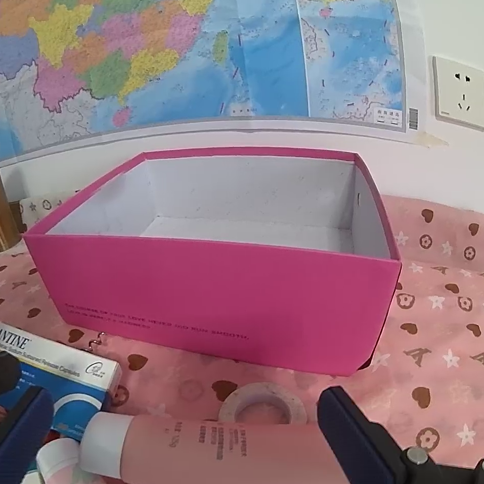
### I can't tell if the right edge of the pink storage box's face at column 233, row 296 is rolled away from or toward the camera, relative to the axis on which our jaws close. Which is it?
toward

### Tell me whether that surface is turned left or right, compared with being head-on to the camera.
left

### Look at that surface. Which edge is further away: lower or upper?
lower

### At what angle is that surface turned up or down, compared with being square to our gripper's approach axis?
down by 29 degrees

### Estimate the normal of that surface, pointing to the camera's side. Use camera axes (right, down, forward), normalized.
[-0.23, 0.50, -0.84]

